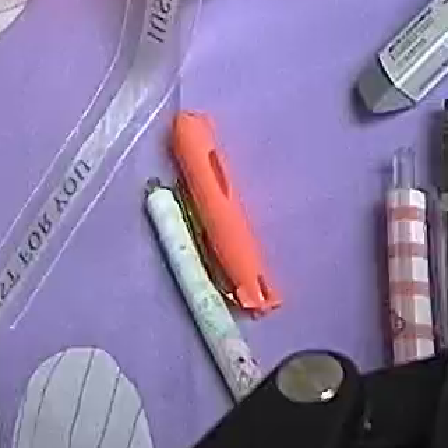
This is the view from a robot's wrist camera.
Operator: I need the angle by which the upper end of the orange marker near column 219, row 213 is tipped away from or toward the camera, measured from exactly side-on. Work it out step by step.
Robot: Ends: upper column 182, row 109; lower column 262, row 314
Axis, lower to upper (right, down, forward): [-0.31, -0.81, 0.50]
Result: 31 degrees away
